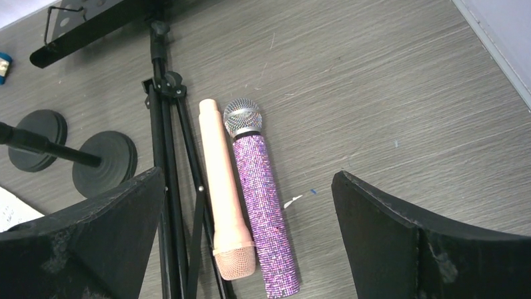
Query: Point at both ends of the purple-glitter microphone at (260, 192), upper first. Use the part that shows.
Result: (240, 98) and (282, 297)
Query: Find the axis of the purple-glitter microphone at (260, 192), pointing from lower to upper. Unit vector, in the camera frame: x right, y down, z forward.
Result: x=-0.22, y=-0.94, z=0.27
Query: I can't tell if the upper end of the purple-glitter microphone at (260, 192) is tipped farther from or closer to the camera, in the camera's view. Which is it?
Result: farther
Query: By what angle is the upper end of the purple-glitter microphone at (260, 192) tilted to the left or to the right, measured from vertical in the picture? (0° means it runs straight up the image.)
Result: 12 degrees left
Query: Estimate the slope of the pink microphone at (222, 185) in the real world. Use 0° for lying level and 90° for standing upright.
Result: 5 degrees
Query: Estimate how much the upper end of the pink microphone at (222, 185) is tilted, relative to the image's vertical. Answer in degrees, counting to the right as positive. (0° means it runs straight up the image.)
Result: -11
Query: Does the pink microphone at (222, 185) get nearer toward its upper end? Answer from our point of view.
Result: no
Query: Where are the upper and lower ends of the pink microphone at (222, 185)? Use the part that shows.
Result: (206, 99) and (239, 277)
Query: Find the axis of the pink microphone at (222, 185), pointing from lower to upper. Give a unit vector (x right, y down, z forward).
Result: x=-0.24, y=-0.88, z=0.41
